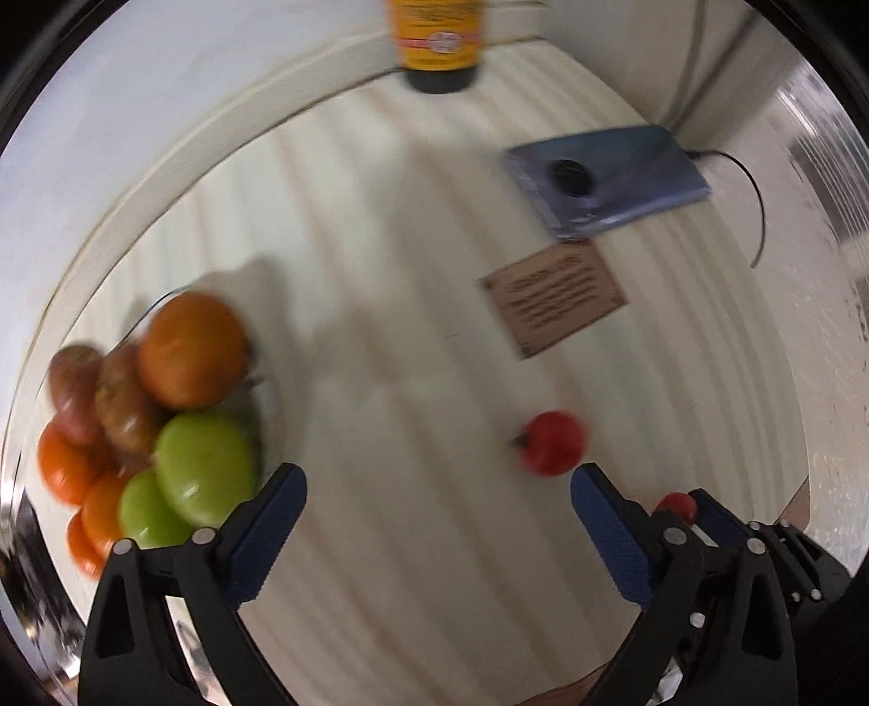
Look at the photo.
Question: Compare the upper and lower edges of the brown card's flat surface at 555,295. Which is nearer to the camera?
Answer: the lower edge

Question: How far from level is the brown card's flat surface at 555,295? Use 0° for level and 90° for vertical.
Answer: 0 degrees

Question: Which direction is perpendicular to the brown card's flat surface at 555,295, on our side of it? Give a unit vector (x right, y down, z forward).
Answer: x=-0.06, y=-0.14, z=-0.99

